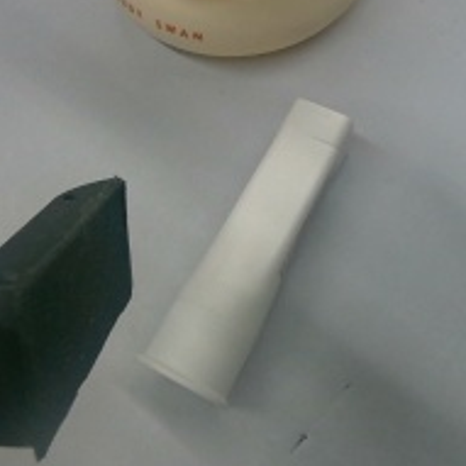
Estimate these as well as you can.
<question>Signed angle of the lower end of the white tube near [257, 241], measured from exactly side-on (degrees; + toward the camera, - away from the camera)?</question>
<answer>17</answer>
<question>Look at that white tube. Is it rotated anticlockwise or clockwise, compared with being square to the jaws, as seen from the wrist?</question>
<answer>clockwise</answer>
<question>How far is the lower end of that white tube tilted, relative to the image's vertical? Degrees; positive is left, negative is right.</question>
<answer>28</answer>
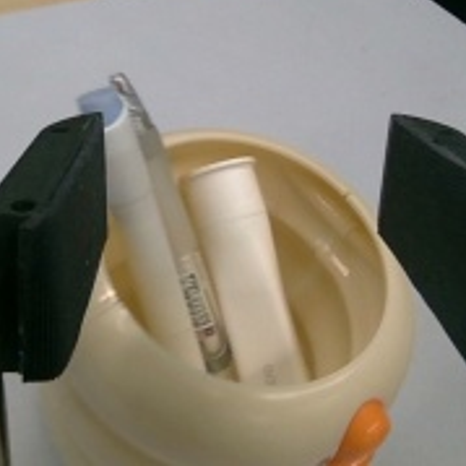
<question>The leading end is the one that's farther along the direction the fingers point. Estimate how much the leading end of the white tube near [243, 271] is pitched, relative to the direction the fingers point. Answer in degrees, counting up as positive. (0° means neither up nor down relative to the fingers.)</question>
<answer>62</answer>
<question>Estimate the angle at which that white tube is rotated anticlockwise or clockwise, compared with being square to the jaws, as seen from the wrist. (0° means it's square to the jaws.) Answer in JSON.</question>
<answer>{"direction": "anticlockwise", "degrees": 15}</answer>
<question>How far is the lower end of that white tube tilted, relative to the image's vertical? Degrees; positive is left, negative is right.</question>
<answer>-14</answer>
